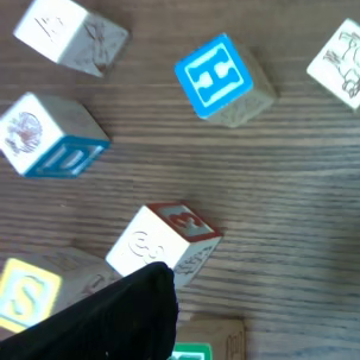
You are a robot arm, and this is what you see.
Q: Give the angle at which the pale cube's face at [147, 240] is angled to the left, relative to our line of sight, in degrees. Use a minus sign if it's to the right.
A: 37
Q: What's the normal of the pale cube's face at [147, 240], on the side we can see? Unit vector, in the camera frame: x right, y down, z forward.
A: x=-0.55, y=-0.03, z=-0.83
